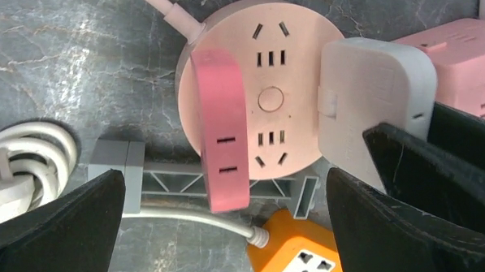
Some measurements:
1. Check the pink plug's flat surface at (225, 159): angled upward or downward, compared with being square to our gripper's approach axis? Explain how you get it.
Normal (right, down, forward): [0.24, 0.39, -0.89]
Fingers: [-0.03, -0.77, 0.63]
Result: Up
